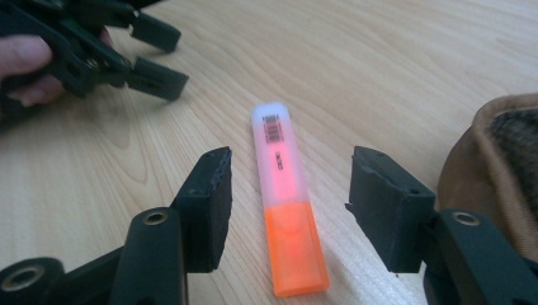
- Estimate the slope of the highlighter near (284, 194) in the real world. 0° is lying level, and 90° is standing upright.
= 0 degrees
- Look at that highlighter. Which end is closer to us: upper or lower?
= lower
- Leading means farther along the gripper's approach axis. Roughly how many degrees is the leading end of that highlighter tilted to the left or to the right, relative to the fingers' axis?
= left by 9 degrees
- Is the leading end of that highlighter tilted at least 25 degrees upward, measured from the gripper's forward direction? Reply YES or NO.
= YES
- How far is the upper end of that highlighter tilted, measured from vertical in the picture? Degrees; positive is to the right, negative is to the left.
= -11
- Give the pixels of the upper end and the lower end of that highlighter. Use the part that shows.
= (267, 103) and (303, 294)
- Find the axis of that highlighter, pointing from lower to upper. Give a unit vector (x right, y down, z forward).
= [-0.13, -0.77, 0.62]
